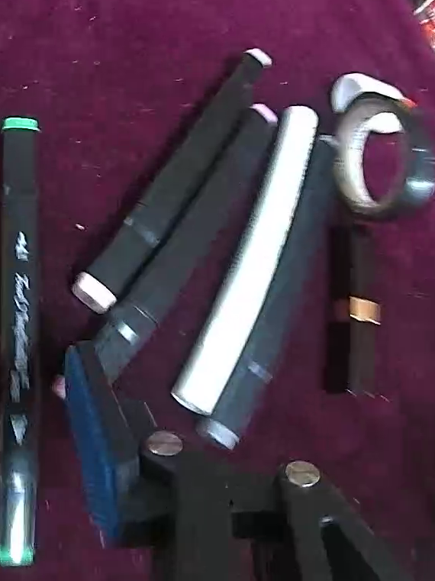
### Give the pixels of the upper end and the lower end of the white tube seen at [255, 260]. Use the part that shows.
[304, 106] and [187, 408]

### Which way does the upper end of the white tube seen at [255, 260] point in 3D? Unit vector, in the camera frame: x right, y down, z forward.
[0.39, -0.83, 0.39]

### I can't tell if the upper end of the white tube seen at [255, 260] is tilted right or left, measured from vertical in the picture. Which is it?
right

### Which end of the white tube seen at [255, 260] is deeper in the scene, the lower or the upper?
upper

